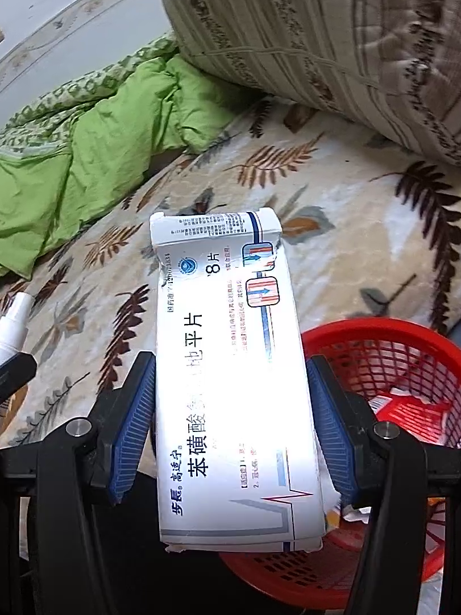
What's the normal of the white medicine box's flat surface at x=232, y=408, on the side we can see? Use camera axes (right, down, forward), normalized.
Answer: (-0.10, -0.42, -0.90)
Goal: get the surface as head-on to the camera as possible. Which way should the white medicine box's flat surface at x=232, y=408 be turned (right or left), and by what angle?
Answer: turn it 5 degrees right
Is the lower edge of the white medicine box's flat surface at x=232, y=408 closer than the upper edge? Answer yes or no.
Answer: yes
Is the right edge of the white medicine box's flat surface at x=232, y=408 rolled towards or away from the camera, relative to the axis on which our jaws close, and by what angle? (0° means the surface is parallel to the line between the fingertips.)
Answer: 6 degrees towards the camera
